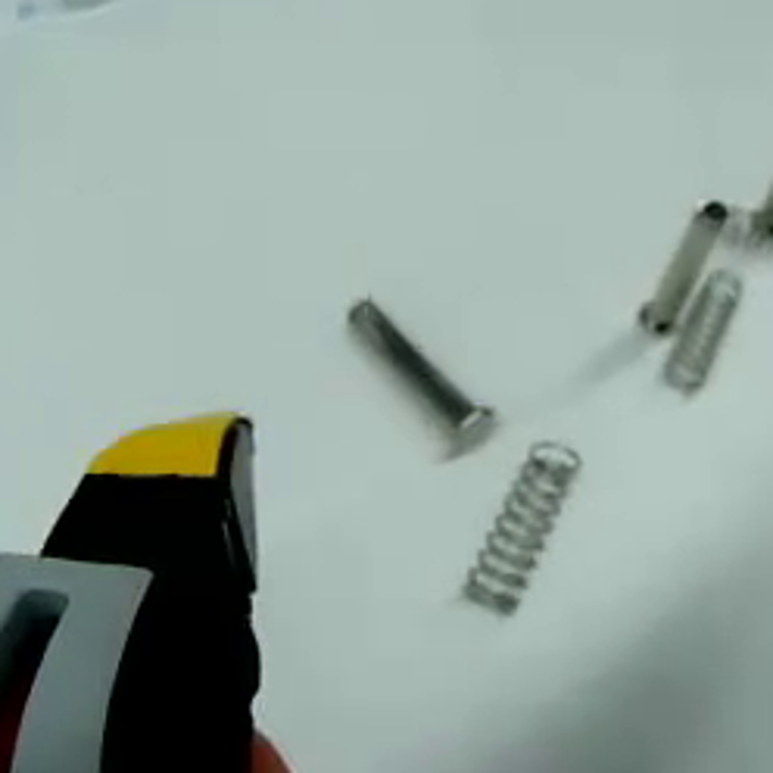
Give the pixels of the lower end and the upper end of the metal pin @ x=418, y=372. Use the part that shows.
x=485, y=437 and x=354, y=305
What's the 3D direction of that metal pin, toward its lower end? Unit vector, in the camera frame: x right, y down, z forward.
(0.61, 0.67, -0.42)
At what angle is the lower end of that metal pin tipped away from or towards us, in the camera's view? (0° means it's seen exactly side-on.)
25 degrees towards us.
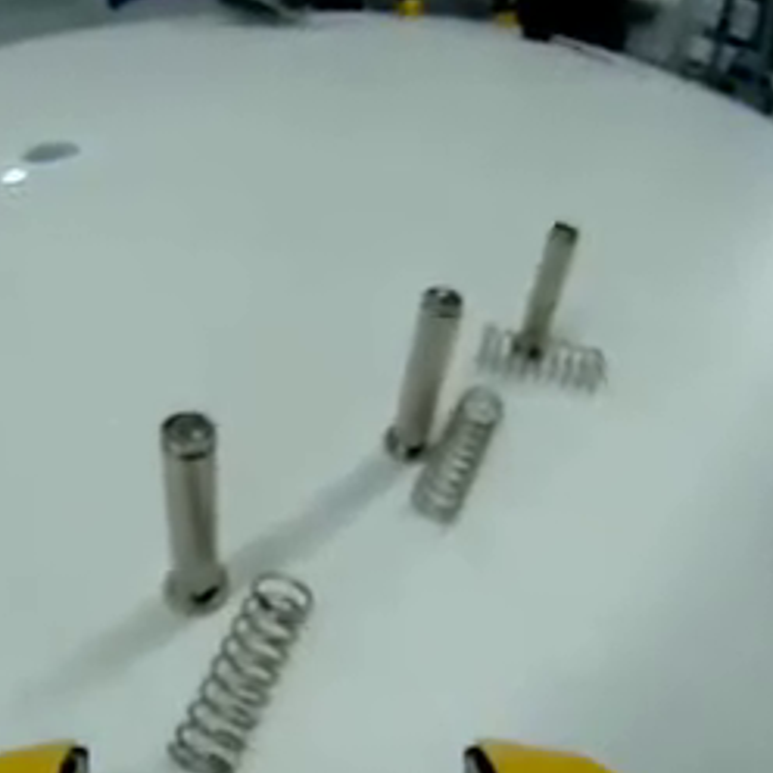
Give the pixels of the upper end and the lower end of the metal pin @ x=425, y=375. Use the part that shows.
x=446, y=288 and x=402, y=461
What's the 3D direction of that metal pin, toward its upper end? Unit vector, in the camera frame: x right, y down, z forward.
(0.16, -0.76, -0.62)
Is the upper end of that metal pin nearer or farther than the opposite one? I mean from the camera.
Nearer.
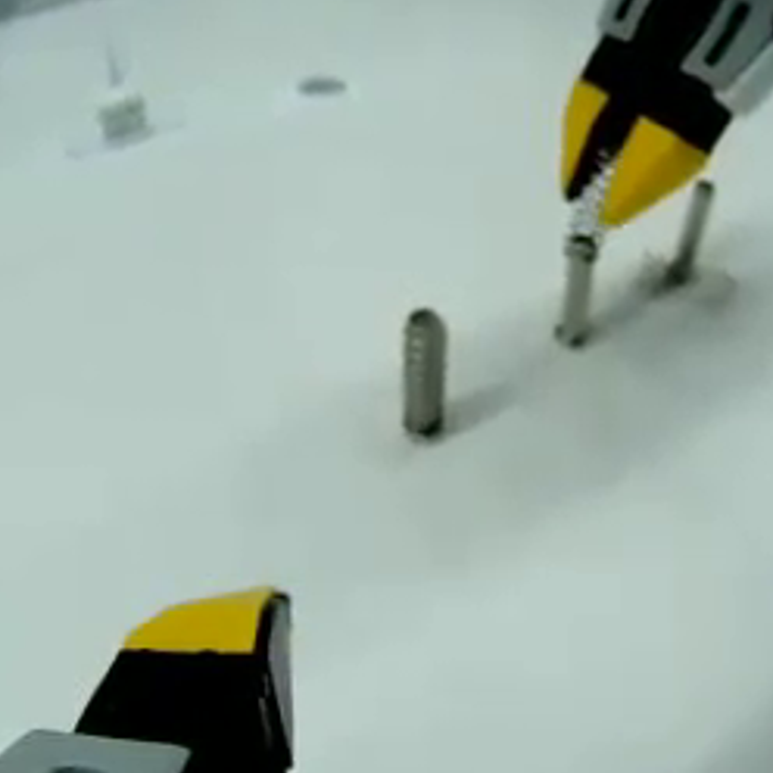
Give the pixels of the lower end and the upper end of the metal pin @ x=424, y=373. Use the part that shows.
x=423, y=437 and x=426, y=309
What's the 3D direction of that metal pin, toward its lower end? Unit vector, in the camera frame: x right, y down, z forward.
(0.02, 0.71, 0.71)
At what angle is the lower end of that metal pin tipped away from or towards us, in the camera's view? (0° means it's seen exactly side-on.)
44 degrees away from us.
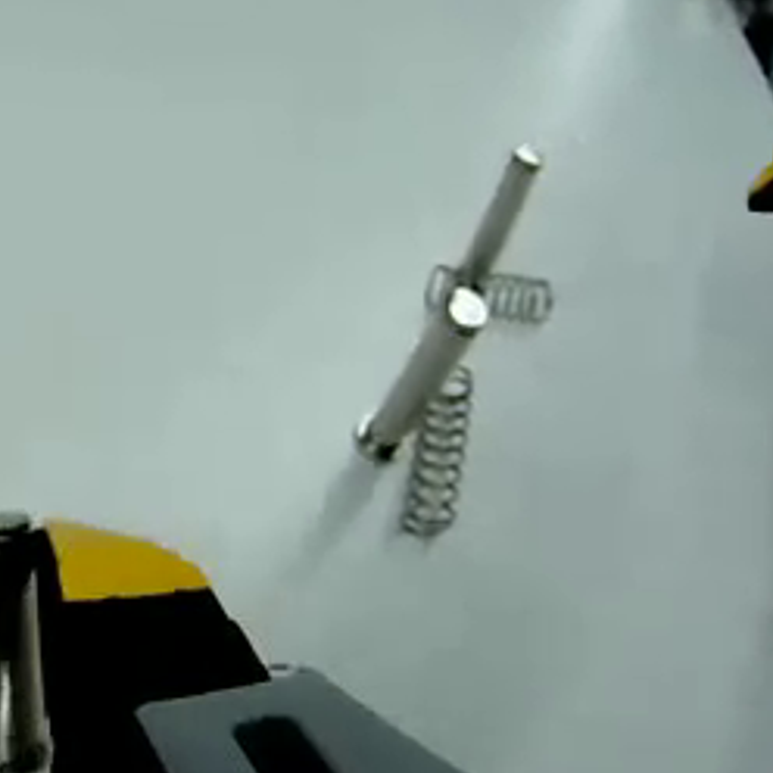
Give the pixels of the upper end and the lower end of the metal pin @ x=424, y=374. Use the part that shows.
x=476, y=292 and x=367, y=453
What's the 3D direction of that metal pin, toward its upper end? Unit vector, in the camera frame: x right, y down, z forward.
(0.38, -0.56, -0.73)
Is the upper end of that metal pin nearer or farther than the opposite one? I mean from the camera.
Nearer.
